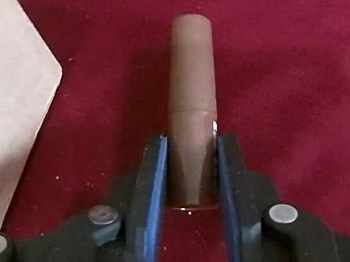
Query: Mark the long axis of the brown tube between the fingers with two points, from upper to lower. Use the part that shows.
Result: (x=191, y=14) and (x=193, y=207)
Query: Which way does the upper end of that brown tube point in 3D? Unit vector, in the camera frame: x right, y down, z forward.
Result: [0.01, -0.92, 0.39]
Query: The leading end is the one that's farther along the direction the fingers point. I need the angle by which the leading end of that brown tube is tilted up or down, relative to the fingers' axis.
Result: 40° up
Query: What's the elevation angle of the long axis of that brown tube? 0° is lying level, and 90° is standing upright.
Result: 5°
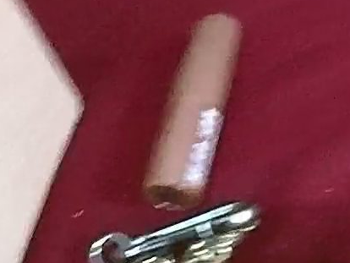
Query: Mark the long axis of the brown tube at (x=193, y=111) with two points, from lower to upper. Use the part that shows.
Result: (x=171, y=210) and (x=219, y=13)
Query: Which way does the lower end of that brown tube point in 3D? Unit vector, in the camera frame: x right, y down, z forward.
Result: [-0.19, 0.82, -0.54]
